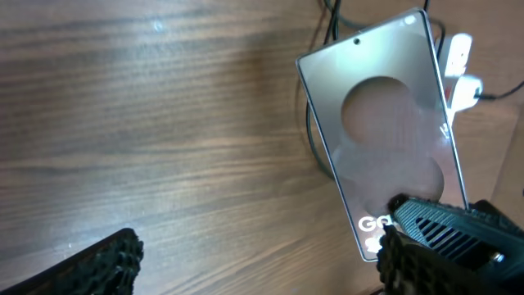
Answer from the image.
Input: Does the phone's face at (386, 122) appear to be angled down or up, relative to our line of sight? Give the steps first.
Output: Normal (right, down, forward): x=-0.18, y=0.34, z=-0.92
Result: down
